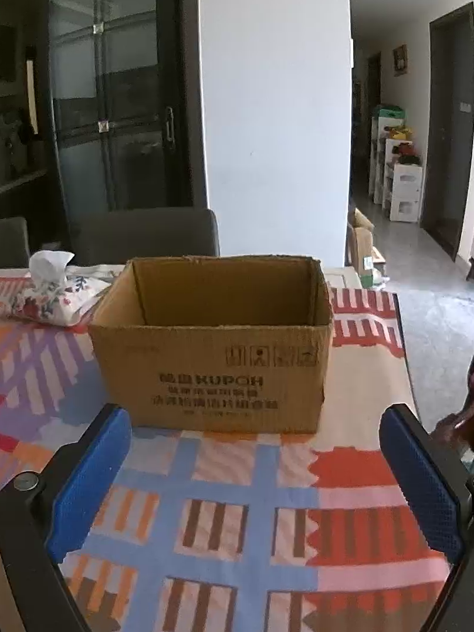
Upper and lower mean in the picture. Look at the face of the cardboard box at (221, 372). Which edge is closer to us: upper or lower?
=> The upper edge
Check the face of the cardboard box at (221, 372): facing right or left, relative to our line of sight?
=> Left
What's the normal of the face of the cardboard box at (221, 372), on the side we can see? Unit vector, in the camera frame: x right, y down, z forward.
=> x=-0.09, y=0.57, z=-0.81
